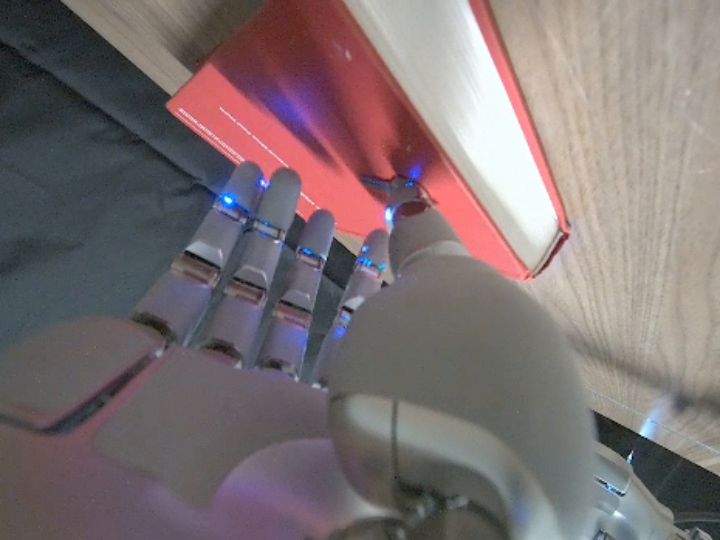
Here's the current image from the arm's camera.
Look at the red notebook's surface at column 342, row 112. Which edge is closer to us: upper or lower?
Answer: The upper edge
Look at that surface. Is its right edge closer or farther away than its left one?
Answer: Closer
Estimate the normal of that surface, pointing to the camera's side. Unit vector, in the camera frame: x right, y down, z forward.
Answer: (-0.49, 0.85, -0.16)
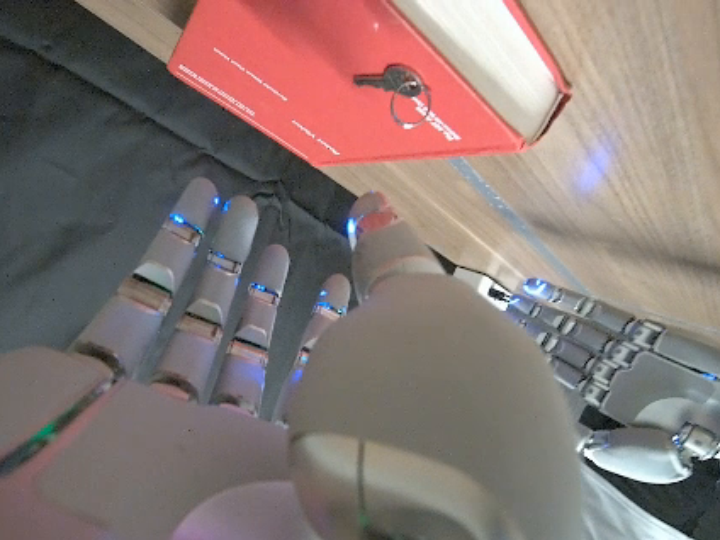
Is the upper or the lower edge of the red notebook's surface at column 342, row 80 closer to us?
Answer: The upper edge
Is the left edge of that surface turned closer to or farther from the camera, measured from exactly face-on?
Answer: Farther from the camera
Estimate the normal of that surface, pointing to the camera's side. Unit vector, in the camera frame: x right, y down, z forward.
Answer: (-0.40, 0.91, -0.07)
